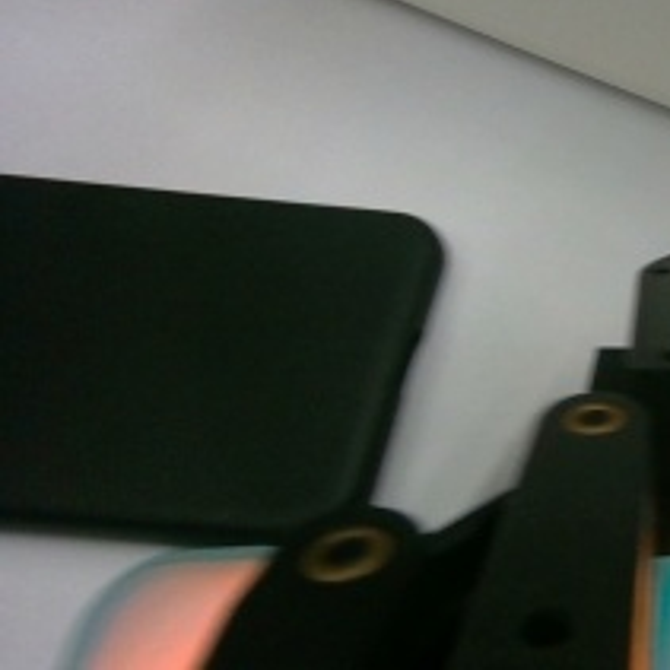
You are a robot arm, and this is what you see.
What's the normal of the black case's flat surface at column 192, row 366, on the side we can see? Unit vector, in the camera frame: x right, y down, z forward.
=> [-0.28, -0.53, -0.80]
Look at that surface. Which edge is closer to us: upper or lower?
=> the lower edge
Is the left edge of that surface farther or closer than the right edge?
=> farther
